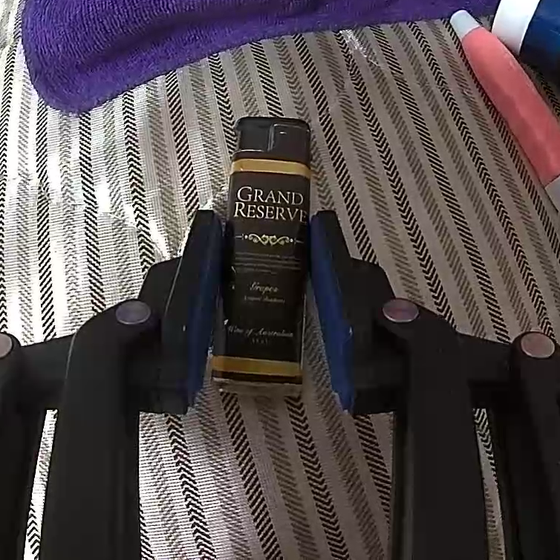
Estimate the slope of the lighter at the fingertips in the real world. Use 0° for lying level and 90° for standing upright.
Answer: 3 degrees
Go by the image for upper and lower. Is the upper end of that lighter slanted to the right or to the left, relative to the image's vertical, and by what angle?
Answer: 3 degrees to the right
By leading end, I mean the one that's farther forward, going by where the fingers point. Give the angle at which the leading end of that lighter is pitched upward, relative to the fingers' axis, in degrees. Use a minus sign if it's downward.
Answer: 44
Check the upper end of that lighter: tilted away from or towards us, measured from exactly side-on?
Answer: away from us
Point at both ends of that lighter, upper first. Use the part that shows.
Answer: (274, 116) and (258, 390)
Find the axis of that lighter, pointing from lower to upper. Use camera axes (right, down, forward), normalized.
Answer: x=0.05, y=-0.99, z=0.16
